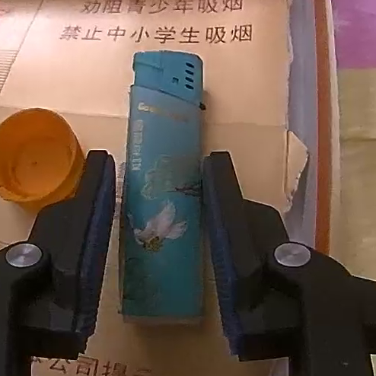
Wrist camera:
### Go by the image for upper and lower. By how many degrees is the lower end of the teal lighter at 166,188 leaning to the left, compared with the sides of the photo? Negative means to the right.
1

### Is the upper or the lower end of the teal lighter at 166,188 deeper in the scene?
upper

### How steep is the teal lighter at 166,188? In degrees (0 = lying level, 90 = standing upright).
5 degrees

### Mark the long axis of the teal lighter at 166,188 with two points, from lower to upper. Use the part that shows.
163,324 and 168,50

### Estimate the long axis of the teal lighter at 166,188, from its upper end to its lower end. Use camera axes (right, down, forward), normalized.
[0.00, 0.97, -0.26]

